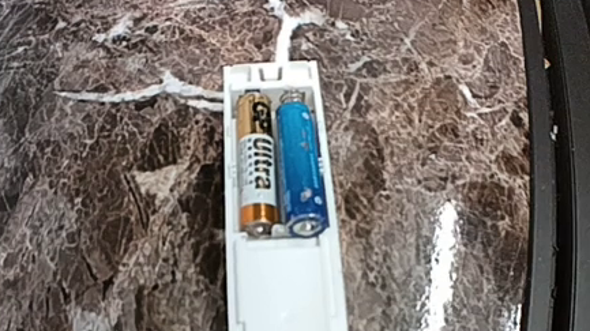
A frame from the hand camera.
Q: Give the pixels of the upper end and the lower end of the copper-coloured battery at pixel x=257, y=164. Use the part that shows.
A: x=251, y=93 and x=262, y=235
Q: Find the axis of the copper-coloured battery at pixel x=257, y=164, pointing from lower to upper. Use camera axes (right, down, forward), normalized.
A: [-0.10, -0.85, 0.52]
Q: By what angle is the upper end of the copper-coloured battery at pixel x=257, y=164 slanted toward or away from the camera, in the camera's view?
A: away by 32°
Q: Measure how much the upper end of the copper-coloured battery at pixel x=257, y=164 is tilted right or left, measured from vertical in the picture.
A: left by 4°
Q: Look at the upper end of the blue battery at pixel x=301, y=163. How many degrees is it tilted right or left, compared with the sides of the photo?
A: left by 7°
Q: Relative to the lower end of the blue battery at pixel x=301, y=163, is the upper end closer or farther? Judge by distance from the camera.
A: farther
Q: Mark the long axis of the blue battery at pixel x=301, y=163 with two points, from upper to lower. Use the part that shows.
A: x=291, y=90 and x=309, y=237
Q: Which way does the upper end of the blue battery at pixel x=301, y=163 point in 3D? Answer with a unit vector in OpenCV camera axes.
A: [-0.08, -0.76, 0.64]
